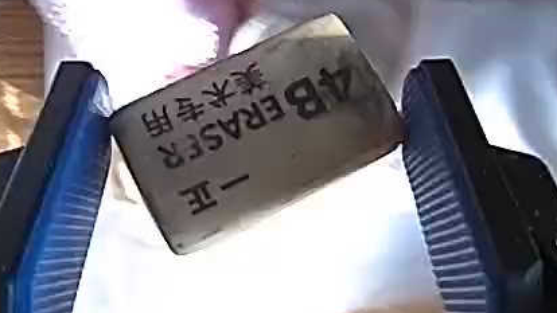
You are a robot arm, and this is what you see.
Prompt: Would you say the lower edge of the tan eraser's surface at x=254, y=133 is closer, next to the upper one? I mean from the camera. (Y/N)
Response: Y

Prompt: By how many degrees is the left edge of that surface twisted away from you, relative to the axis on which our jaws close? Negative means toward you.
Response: -2

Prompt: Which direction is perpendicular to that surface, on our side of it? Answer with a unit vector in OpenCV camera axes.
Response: x=0.06, y=-0.19, z=-0.98

